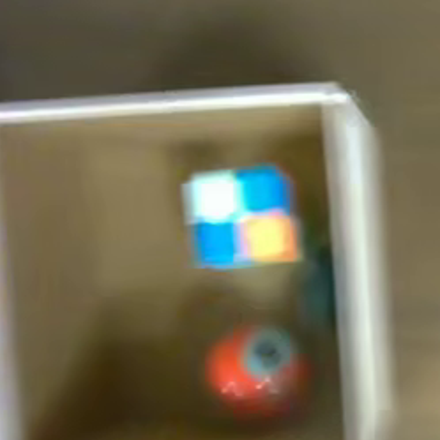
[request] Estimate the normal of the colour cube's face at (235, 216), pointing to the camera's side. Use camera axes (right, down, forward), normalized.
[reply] [-0.35, -0.02, -0.94]
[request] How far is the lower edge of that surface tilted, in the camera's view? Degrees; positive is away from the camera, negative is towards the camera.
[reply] -2
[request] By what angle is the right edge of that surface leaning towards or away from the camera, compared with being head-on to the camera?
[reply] 19° towards
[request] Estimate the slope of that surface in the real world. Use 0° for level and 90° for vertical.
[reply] 2°
